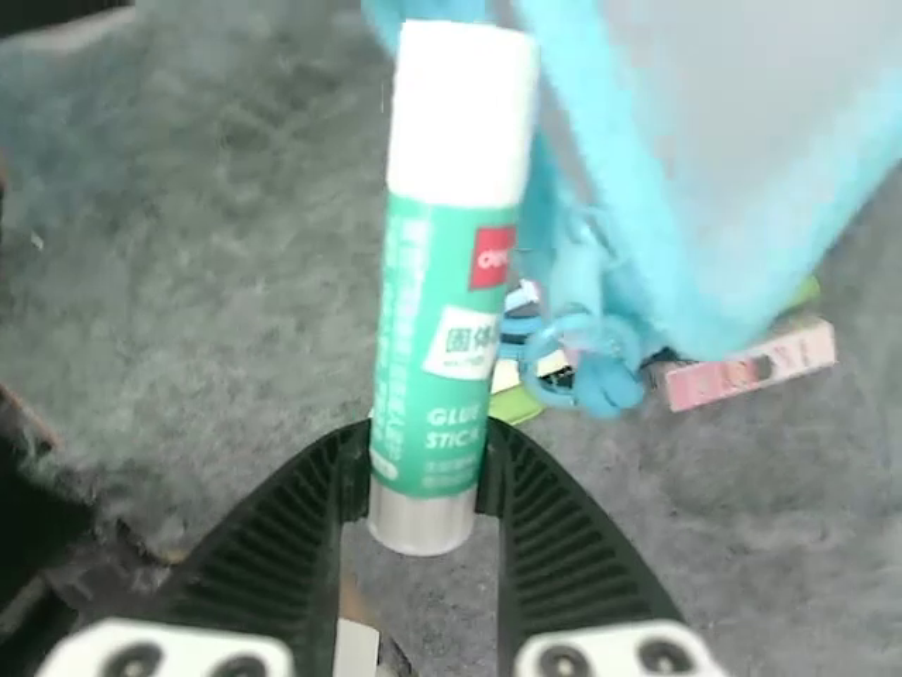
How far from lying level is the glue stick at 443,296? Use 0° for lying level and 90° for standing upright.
9°
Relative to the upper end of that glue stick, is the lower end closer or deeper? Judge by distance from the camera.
deeper
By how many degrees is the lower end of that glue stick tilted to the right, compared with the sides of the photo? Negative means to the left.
-5
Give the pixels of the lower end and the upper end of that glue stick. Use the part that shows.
419,555 and 468,23
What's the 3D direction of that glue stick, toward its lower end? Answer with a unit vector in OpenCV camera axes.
(-0.09, 0.90, 0.43)
